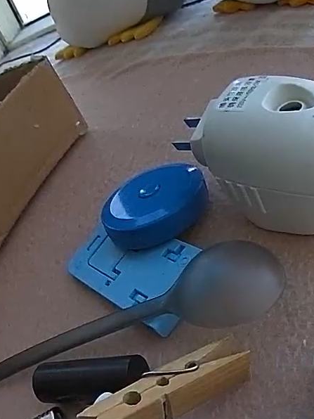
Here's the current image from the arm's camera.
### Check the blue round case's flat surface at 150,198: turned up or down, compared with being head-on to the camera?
up

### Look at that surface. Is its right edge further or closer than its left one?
closer

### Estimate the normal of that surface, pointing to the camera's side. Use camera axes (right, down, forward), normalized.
x=-0.37, y=-0.75, z=-0.55

